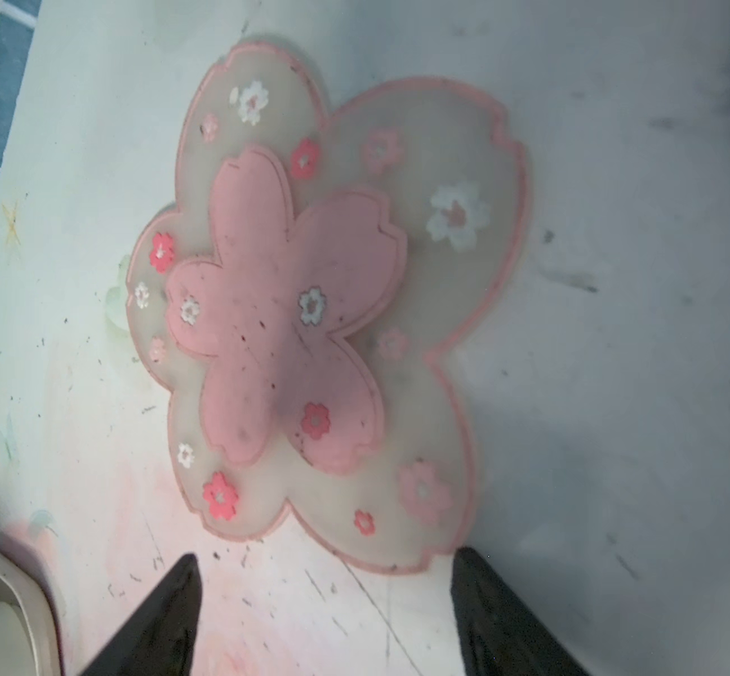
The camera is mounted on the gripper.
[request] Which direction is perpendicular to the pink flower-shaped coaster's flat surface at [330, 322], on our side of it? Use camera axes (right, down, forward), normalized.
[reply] x=-0.46, y=0.06, z=-0.89
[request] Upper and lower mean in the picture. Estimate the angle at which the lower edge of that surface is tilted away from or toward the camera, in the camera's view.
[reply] 2° away
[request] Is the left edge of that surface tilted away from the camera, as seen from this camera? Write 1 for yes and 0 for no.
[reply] 1
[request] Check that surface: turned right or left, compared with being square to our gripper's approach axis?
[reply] left
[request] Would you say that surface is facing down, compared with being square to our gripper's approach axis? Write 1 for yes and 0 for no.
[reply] 0
